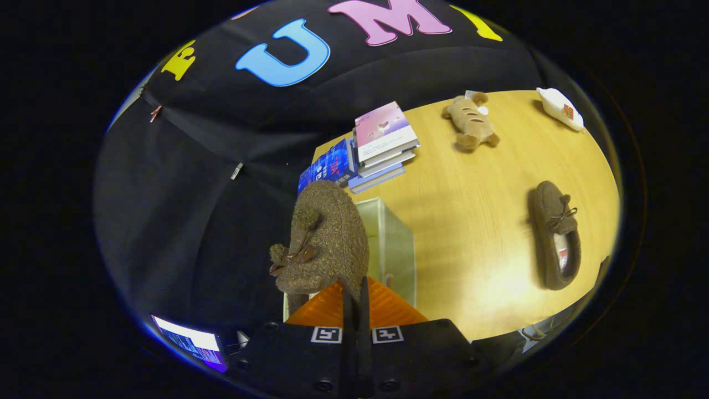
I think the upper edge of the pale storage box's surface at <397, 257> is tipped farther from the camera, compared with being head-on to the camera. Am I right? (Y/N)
Y
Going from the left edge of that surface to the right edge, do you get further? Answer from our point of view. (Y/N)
Y
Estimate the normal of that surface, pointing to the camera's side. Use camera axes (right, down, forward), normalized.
[0.86, -0.22, -0.46]
